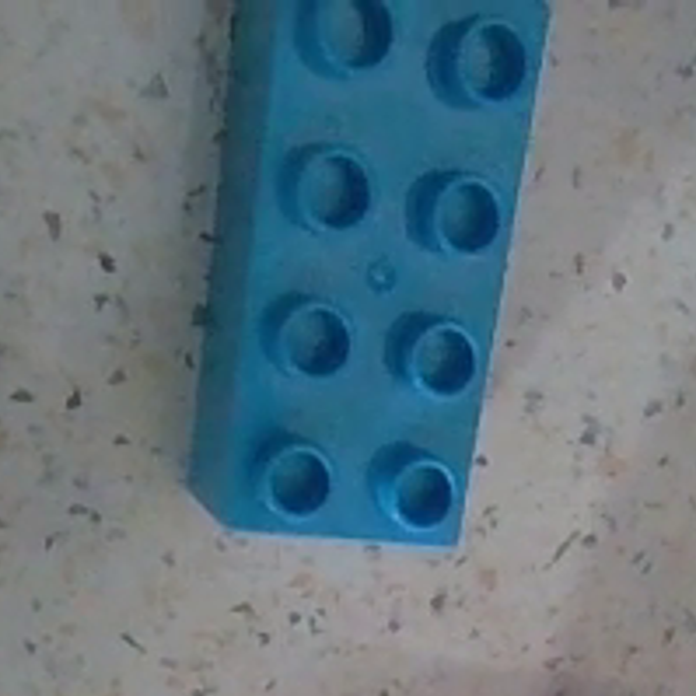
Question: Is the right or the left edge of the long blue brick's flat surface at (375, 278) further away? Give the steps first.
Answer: Normal (right, down, forward): x=0.31, y=0.11, z=-0.94
Result: Right.

